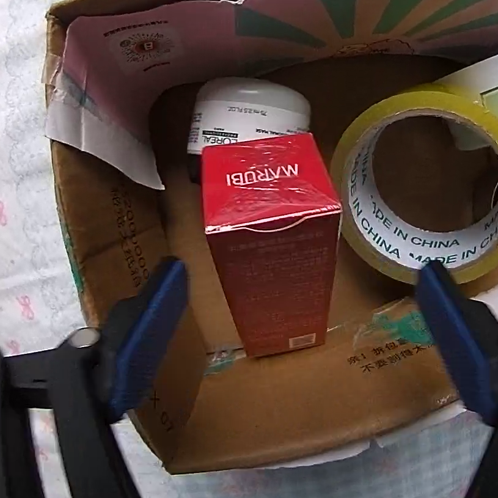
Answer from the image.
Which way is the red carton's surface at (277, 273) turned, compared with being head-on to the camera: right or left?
Right.

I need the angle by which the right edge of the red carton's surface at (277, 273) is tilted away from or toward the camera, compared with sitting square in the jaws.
12 deg away.

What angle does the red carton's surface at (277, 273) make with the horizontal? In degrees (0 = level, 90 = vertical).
42 deg.

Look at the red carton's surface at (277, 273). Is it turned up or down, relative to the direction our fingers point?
Down.

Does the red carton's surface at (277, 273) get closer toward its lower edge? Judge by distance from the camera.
No.

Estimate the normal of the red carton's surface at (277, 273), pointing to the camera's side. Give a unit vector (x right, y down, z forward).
x=0.12, y=0.78, z=-0.61

